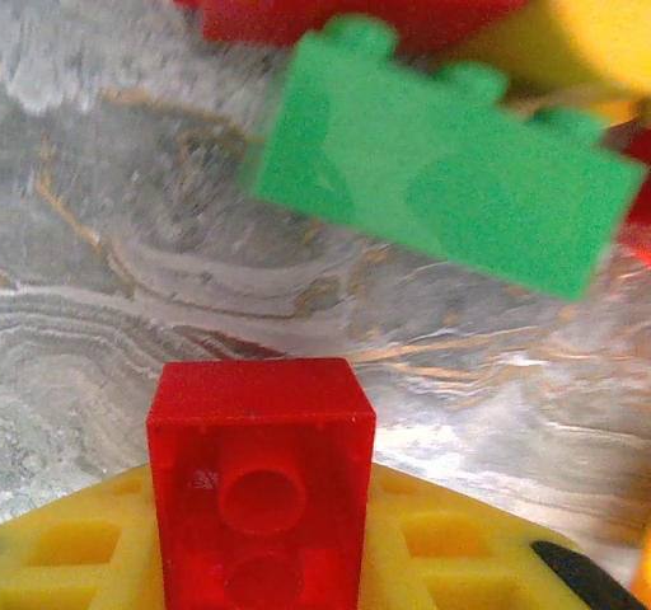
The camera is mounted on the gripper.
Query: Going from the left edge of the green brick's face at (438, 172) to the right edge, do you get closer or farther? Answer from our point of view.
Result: farther
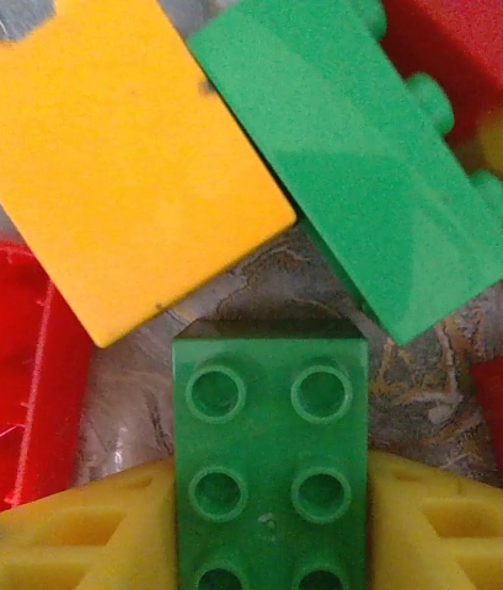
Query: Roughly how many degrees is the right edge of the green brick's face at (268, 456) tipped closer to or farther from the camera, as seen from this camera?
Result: farther from the camera by 3 degrees
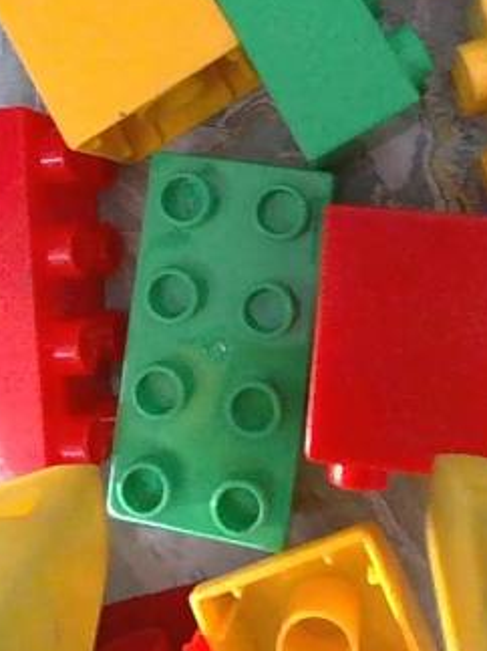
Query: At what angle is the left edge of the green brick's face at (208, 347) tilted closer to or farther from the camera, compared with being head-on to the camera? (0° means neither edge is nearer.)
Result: farther from the camera by 10 degrees
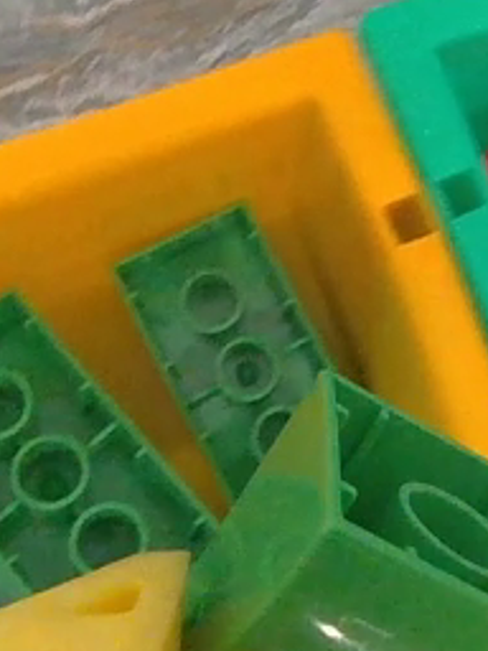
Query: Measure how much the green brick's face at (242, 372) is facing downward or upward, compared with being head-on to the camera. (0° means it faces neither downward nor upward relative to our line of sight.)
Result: upward by 3 degrees
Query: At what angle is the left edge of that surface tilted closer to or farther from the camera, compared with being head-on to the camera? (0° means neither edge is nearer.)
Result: farther from the camera by 3 degrees
